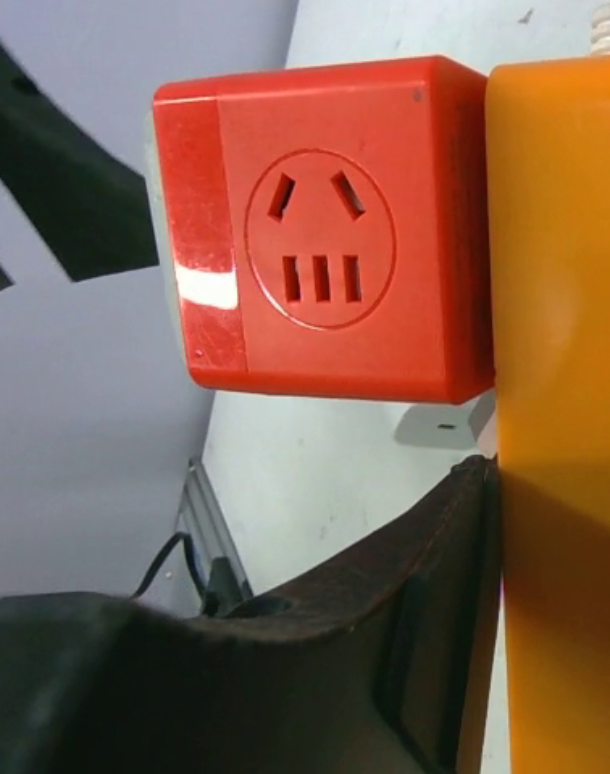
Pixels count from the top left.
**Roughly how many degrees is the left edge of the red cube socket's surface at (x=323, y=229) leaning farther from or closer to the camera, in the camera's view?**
Farther by 35°.

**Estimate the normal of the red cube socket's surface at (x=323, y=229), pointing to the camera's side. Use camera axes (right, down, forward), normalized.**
(-0.59, 0.19, -0.79)

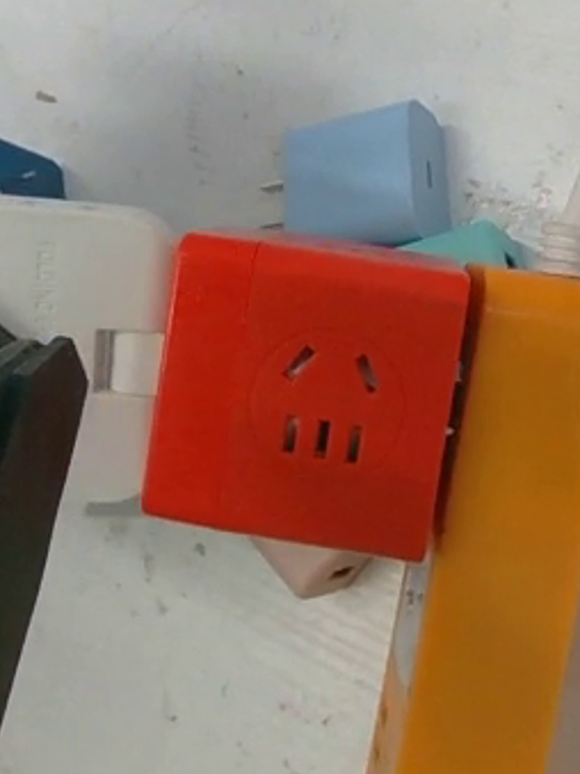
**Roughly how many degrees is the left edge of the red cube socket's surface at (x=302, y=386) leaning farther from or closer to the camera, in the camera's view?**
Farther by 6°.

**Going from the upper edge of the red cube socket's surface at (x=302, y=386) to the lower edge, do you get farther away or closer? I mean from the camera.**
Farther away.

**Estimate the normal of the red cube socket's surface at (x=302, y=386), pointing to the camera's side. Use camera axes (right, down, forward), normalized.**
(-0.12, 0.18, -0.98)

